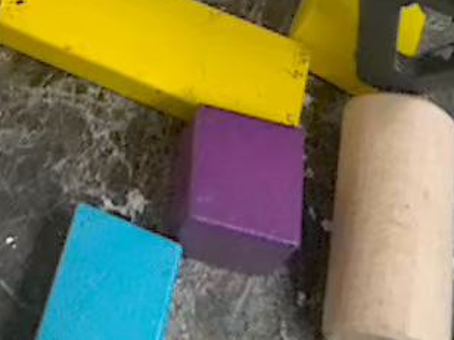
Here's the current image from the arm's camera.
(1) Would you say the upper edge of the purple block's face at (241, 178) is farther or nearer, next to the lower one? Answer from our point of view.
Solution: Farther
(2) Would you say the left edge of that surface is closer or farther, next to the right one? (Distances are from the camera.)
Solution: Closer
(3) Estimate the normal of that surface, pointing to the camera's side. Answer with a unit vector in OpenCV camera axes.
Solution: [0.28, -0.29, -0.91]
